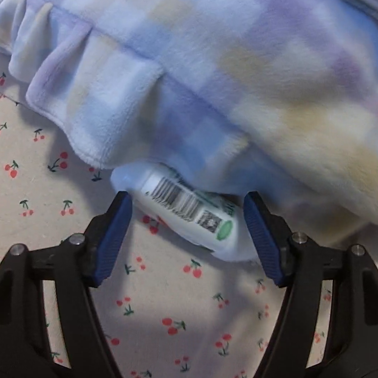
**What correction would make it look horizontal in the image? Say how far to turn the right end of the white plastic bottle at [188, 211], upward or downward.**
Turn it 32 degrees up.

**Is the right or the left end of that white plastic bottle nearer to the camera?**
Left.

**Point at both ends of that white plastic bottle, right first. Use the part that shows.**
[261, 254] and [118, 163]

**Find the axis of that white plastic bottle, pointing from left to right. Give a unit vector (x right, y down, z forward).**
[0.83, 0.55, 0.12]

